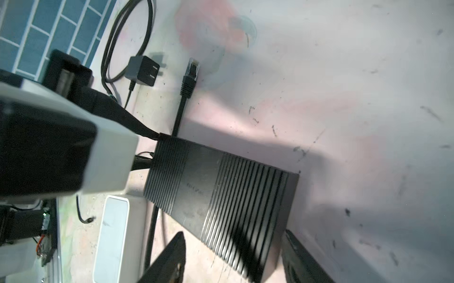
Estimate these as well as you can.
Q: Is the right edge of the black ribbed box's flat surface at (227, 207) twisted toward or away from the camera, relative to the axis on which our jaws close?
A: Toward the camera.
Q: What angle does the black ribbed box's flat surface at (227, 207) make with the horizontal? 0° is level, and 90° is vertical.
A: 3°.
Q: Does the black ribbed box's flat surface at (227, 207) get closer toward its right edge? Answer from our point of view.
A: Yes.
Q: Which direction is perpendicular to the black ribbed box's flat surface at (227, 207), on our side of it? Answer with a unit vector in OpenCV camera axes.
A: (-0.52, -0.19, -0.83)
